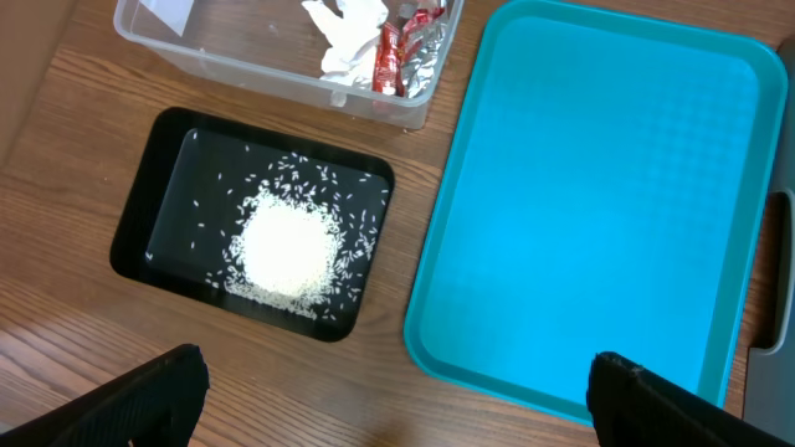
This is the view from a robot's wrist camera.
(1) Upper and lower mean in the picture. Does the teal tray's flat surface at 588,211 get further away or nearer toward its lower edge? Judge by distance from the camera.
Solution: Nearer
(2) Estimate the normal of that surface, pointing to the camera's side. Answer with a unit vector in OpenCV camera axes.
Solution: x=-0.09, y=-0.11, z=-0.99
